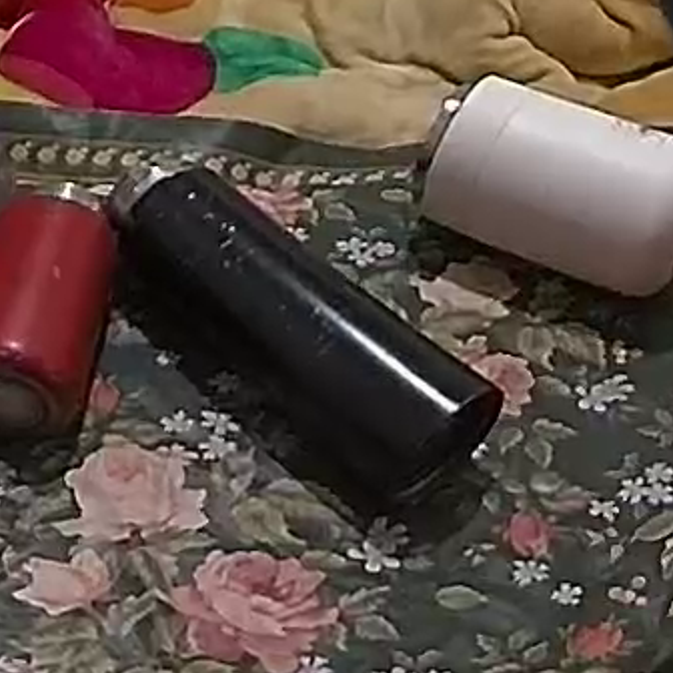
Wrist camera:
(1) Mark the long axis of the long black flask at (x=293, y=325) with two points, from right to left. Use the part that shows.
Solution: (x=455, y=467) and (x=136, y=173)
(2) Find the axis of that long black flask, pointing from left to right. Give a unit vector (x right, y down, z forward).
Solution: x=0.66, y=0.64, z=-0.39
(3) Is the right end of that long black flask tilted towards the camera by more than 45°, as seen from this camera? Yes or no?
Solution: No.
